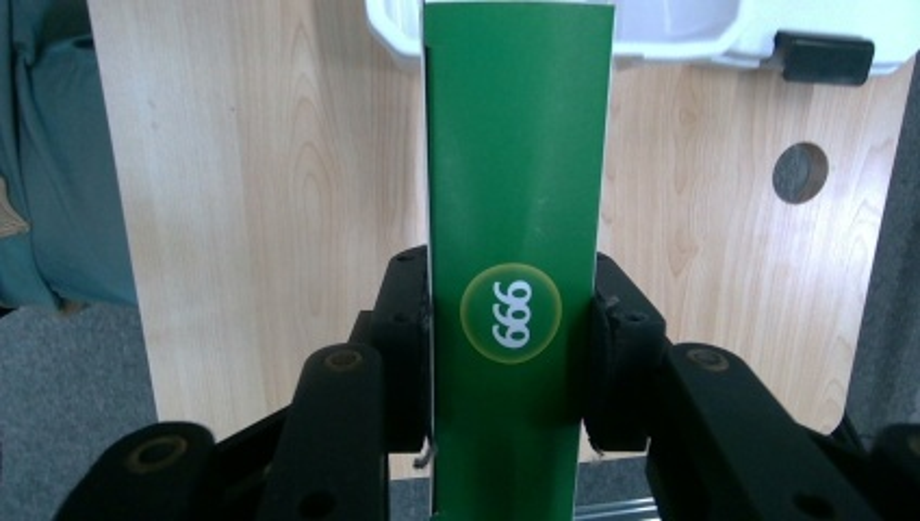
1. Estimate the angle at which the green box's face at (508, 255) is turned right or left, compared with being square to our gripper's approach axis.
0°
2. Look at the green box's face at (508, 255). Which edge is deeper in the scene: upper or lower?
the lower edge
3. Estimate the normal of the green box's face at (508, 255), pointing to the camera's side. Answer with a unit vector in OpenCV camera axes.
x=0.00, y=0.23, z=-0.97
